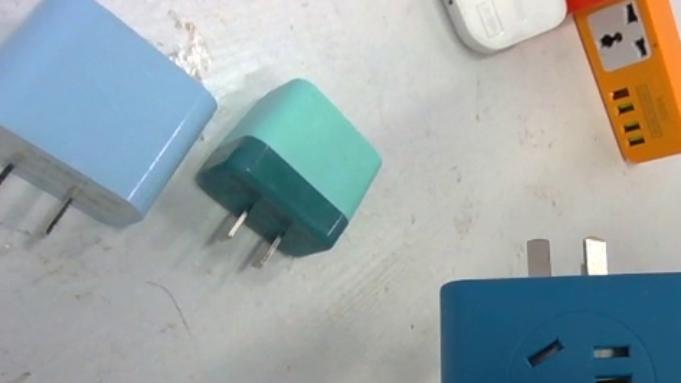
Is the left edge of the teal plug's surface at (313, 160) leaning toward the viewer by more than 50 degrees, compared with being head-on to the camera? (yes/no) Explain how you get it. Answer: Normal (right, down, forward): (0.57, -0.23, -0.79)
Result: No
